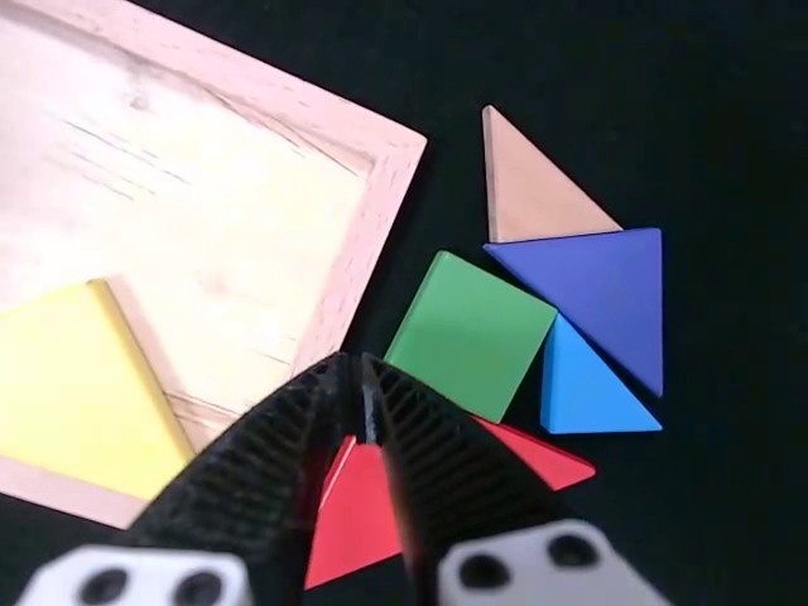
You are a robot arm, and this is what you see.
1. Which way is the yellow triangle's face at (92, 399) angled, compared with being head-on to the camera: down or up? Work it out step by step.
Normal (right, down, forward): [0.13, 0.12, -0.98]
Result: down
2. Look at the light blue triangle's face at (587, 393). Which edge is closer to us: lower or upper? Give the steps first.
Normal (right, down, forward): [0.11, 0.13, -0.98]
Result: the upper edge
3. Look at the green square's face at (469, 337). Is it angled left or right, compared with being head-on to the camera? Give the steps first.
Normal (right, down, forward): [0.14, 0.13, -0.98]
Result: right
